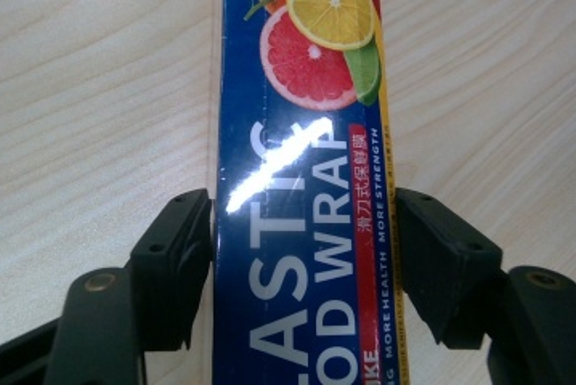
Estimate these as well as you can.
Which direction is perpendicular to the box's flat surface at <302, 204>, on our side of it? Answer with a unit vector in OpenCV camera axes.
x=0.16, y=-0.25, z=-0.96
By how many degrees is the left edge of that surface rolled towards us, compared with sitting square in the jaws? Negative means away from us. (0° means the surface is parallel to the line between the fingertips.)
6
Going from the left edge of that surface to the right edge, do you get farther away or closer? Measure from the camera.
Farther away.
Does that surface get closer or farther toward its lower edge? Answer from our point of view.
Closer.
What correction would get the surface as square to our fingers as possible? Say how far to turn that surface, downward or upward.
Turn it down by 32°.
